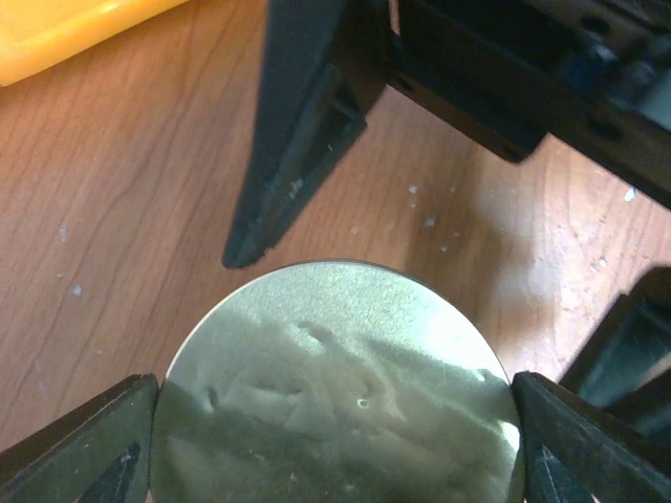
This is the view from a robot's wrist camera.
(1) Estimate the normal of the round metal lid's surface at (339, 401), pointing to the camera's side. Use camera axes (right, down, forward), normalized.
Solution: x=-0.03, y=-0.12, z=-0.99
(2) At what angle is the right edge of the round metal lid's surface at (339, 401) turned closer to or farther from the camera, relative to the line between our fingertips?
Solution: closer to the camera by 2°
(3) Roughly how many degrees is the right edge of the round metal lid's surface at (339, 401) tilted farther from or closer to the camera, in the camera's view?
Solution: closer to the camera by 1°
